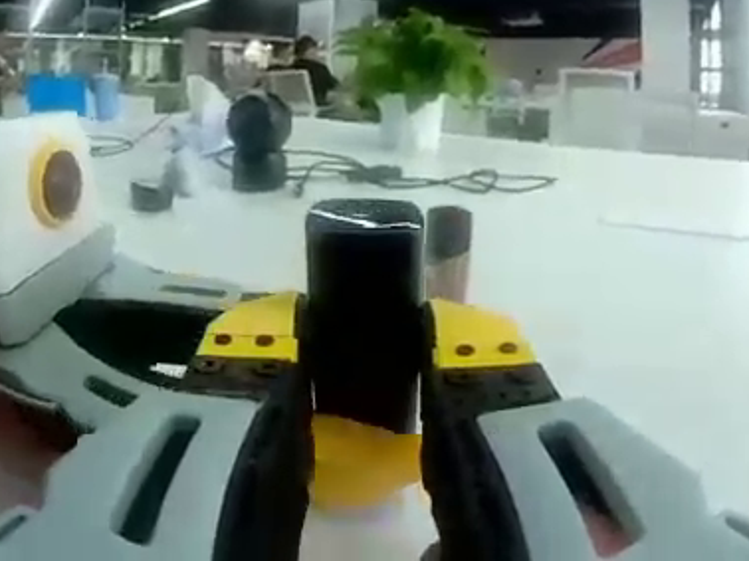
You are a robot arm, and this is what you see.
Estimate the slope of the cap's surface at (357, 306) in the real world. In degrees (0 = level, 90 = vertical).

81 deg.

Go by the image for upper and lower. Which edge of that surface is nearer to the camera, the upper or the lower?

Upper.

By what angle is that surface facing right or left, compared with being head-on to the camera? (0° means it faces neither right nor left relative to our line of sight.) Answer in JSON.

{"direction": "left", "degrees": 3}

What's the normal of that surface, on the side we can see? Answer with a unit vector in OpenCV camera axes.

x=-0.01, y=0.33, z=-0.94

